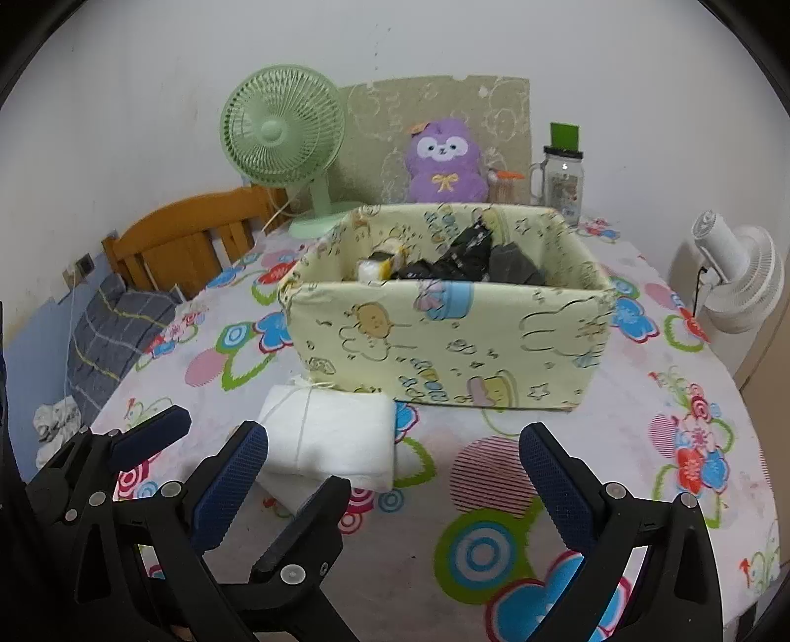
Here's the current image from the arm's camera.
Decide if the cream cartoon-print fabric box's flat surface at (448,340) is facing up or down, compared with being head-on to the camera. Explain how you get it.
Normal (right, down, forward): x=-0.20, y=0.61, z=-0.76
Result: Down.
